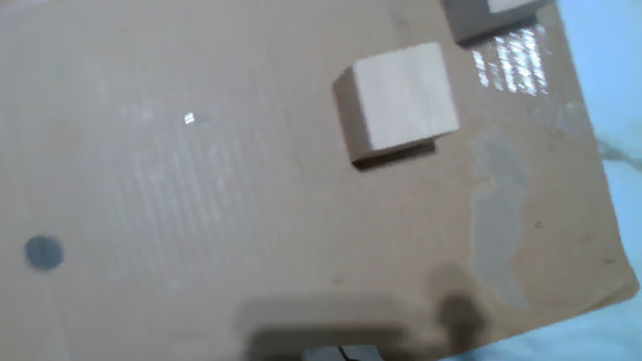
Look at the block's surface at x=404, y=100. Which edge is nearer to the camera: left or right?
the left edge
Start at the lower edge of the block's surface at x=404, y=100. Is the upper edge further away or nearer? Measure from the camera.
further away
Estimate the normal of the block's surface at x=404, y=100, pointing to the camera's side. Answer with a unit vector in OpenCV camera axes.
(0.19, -0.10, -0.98)
